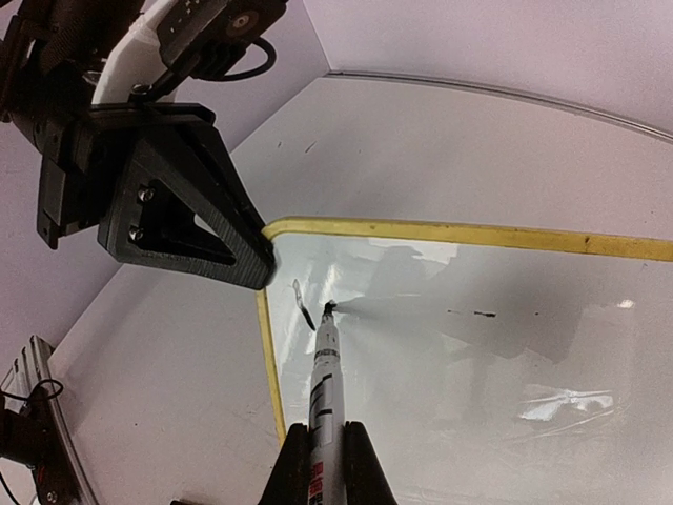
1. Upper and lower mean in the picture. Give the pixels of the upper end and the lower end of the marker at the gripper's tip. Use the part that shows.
column 328, row 301 and column 326, row 504
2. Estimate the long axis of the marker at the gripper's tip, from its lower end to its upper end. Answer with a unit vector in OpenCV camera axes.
(-0.01, -0.43, 0.90)
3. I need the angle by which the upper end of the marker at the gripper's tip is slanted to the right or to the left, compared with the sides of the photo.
To the right by 1°
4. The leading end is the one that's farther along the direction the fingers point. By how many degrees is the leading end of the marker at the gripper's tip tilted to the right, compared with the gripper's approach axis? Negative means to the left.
0
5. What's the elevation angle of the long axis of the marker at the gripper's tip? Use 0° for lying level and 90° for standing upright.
25°
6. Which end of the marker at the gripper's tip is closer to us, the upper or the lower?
The lower end
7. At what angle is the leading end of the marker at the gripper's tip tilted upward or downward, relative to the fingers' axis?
Downward by 1°
